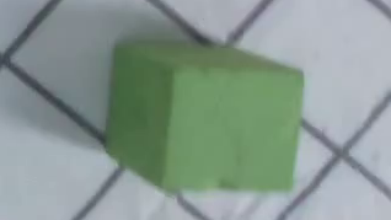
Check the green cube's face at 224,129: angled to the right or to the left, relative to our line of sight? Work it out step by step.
Normal (right, down, forward): [0.44, 0.26, -0.86]
Result: Right
